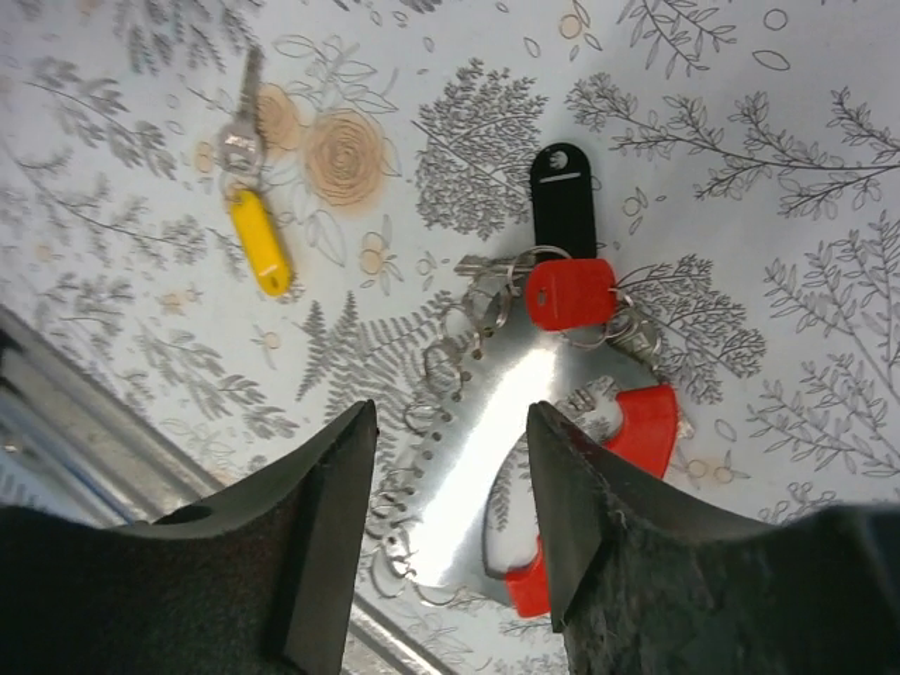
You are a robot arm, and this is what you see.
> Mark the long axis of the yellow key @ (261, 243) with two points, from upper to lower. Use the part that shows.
(239, 190) and (282, 294)
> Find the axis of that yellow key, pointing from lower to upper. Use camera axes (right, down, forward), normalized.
(-0.37, -0.93, -0.09)
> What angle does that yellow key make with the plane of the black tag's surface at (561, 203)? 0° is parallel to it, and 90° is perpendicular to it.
8°
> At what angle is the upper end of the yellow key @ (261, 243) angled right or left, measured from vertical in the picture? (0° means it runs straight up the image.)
left by 23°
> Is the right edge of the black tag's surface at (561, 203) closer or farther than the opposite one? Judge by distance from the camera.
closer
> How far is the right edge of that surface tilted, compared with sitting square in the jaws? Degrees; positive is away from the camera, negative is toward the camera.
-24
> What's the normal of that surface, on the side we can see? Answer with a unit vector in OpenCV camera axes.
(-0.43, 0.10, -0.90)
